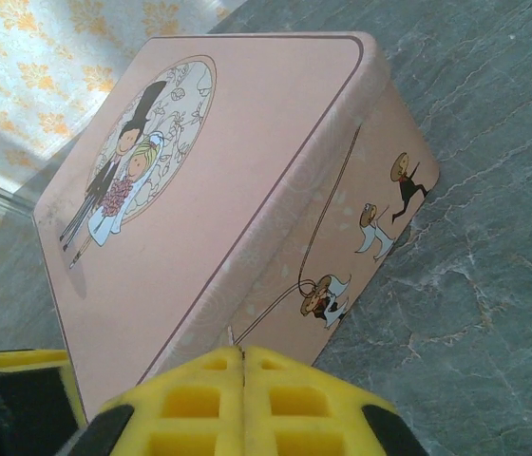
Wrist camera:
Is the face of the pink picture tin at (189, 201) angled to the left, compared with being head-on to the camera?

Yes

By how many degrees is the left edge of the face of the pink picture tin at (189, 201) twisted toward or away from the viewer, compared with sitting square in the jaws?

Away by 39 deg

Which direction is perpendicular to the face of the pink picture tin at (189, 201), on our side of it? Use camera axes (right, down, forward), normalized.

[-0.60, -0.39, -0.70]

